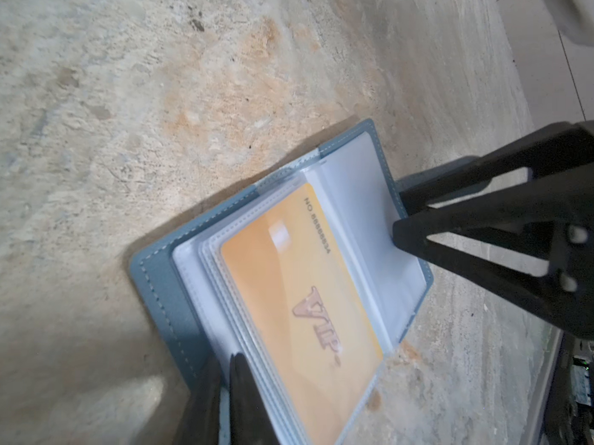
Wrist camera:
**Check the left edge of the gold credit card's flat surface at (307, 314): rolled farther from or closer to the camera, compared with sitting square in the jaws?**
Closer.

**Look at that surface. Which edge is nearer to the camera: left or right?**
Left.

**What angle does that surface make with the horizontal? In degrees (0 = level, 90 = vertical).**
1°.

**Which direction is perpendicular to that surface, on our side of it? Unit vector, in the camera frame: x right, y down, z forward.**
(0.72, -0.13, -0.68)

